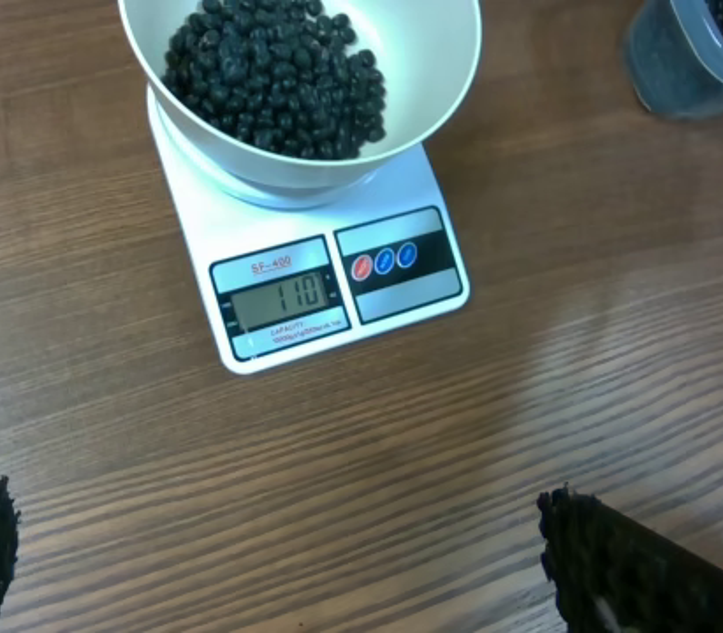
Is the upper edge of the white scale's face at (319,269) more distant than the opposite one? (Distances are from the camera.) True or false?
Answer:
True
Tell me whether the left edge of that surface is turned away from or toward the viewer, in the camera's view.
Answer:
Toward the viewer
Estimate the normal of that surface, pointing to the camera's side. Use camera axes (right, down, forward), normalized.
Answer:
[0.32, -0.10, -0.94]
